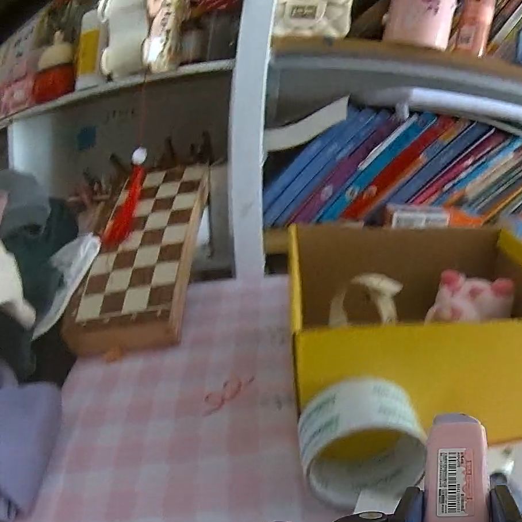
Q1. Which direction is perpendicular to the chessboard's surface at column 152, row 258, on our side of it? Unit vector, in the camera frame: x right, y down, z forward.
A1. [-0.08, -0.68, -0.73]

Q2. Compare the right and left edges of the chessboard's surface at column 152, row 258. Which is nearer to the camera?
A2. right

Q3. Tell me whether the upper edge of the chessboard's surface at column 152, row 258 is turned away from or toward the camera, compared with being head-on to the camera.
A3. away

